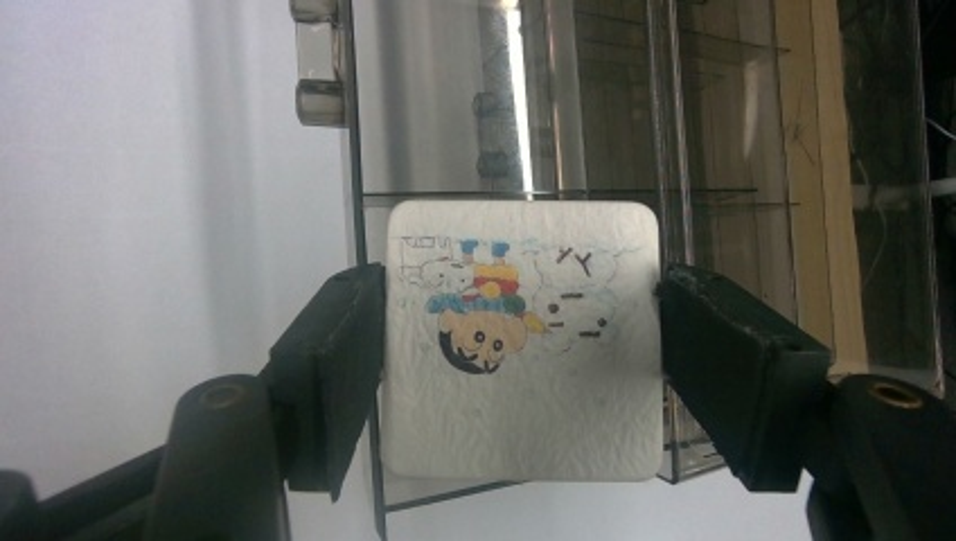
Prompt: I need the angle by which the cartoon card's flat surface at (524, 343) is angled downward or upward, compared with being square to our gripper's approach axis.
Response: 24 degrees upward

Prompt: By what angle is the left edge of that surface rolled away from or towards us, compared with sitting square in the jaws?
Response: 1 degree away from us

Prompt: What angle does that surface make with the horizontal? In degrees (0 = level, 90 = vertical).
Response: 23 degrees

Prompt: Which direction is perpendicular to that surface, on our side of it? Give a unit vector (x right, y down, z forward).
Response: x=0.00, y=-0.10, z=-1.00

